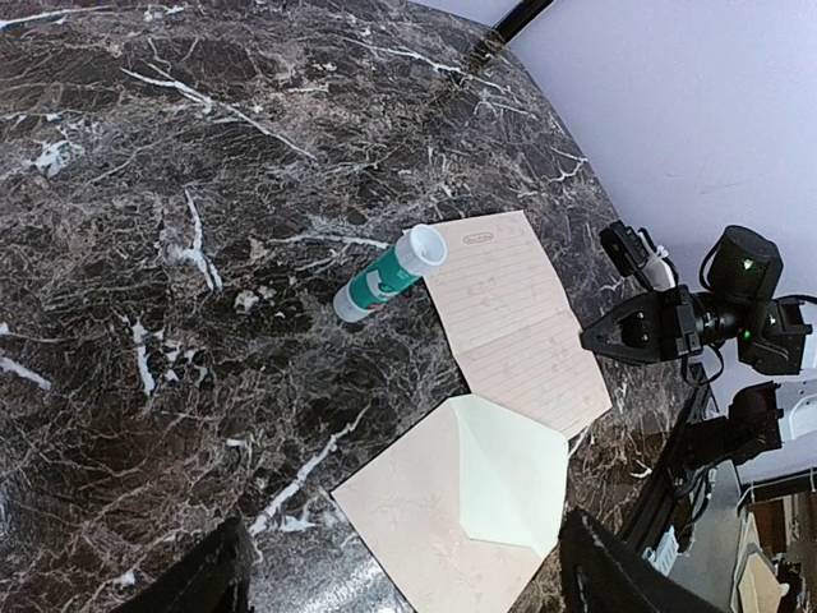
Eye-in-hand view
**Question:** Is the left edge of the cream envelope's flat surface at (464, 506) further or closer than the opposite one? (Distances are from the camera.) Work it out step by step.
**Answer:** Normal (right, down, forward): [0.57, -0.35, -0.75]
Result: closer

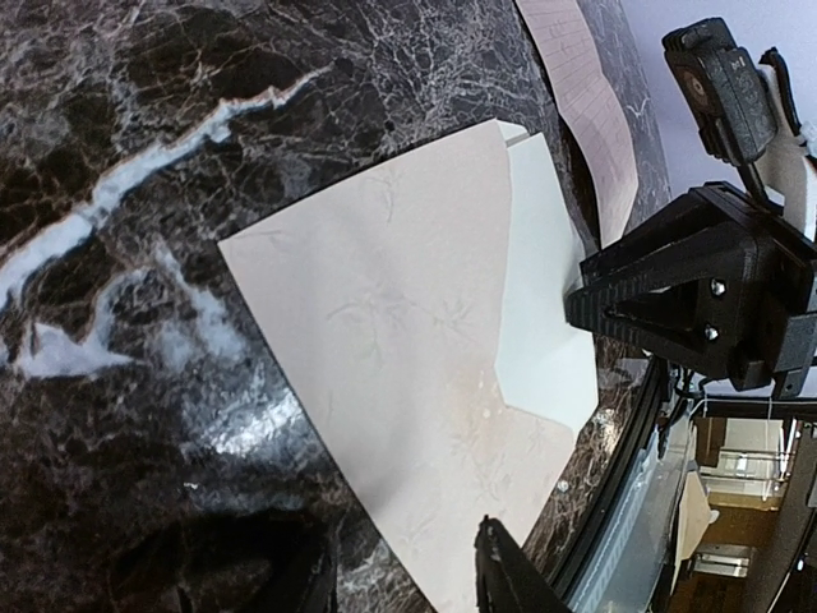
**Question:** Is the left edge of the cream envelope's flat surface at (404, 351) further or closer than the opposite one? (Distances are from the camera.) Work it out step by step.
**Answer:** Normal (right, down, forward): [0.73, -0.02, -0.68]
Result: closer

